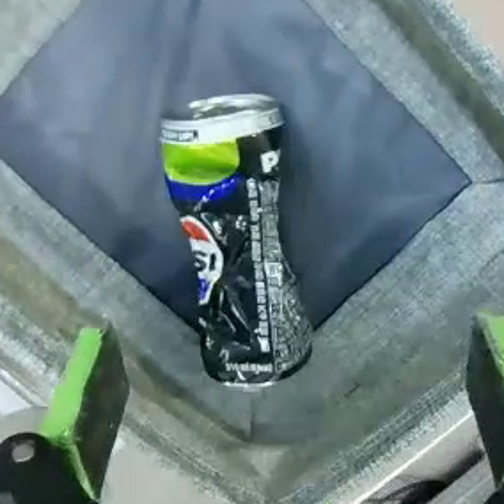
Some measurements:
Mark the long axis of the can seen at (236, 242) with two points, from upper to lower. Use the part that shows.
(209, 98) and (265, 387)

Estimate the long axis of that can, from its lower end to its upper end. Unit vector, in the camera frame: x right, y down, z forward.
x=-0.17, y=-0.92, z=-0.36

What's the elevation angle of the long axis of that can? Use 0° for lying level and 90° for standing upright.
0 degrees

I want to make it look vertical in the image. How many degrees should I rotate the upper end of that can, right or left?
turn it 11 degrees right

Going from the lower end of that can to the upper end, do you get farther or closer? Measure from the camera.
closer

